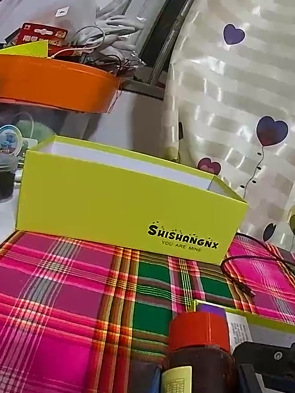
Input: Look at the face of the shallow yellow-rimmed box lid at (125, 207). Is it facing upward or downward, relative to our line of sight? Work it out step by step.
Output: Normal (right, down, forward): x=0.10, y=0.33, z=-0.94
Result: Downward
